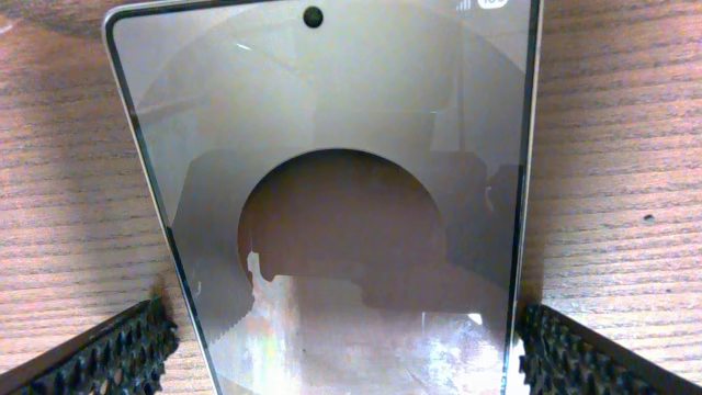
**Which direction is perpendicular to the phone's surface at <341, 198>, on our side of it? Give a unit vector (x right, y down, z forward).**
x=-0.03, y=0.41, z=-0.91

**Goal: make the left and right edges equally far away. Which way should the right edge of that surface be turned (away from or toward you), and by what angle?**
turn it 3° away from me

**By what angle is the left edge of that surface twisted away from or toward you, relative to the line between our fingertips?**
1° away

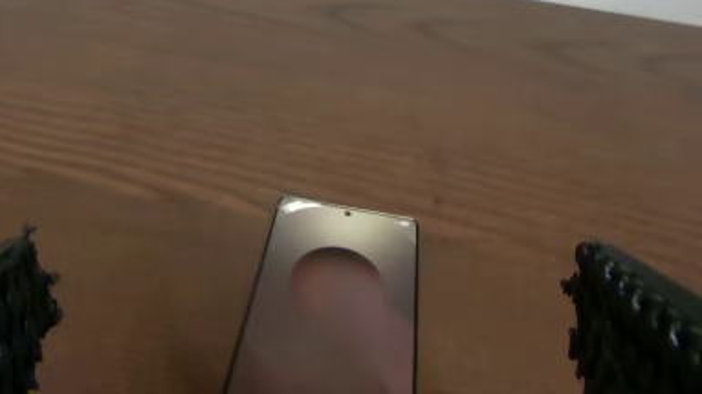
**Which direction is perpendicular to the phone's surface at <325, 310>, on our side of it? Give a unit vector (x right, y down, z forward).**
x=0.15, y=-0.69, z=-0.70

